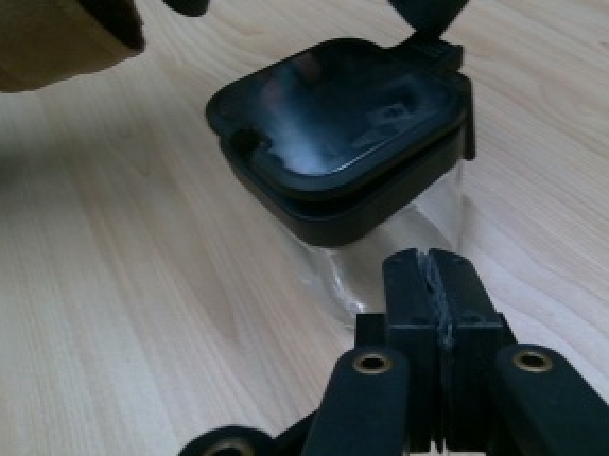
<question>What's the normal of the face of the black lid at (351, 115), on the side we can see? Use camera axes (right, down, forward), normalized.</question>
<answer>x=-0.27, y=-0.60, z=-0.75</answer>
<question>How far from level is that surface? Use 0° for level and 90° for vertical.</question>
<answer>2°</answer>
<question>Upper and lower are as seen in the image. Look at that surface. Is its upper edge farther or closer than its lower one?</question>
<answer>farther</answer>
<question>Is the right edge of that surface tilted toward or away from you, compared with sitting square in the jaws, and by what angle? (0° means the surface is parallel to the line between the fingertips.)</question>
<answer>8° toward me</answer>
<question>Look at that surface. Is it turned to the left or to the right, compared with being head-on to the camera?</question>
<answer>to the left</answer>
